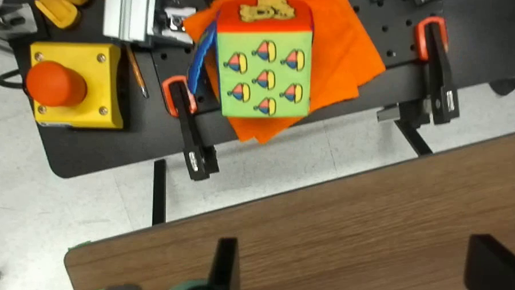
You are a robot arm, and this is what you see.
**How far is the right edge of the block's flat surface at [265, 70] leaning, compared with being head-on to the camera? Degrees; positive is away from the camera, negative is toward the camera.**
-3

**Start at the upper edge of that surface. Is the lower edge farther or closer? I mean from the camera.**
Farther.

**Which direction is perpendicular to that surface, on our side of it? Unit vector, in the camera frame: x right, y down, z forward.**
(-0.07, 0.44, -0.90)

